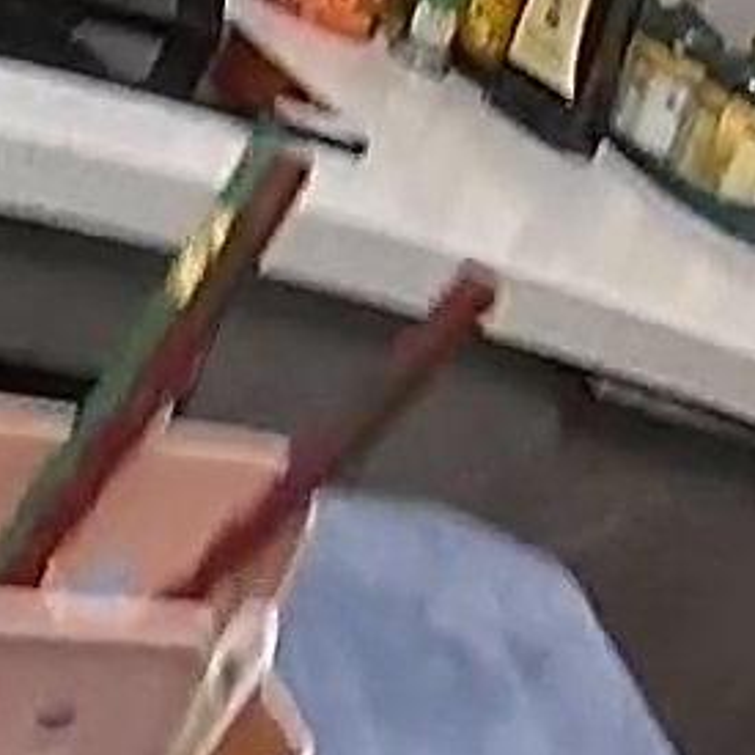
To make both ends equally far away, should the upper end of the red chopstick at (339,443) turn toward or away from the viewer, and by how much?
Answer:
Turn it away from the viewer by 7°
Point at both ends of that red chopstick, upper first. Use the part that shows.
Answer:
(493,279) and (177,602)
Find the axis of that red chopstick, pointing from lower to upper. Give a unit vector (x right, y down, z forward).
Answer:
[0.72, -0.69, -0.08]
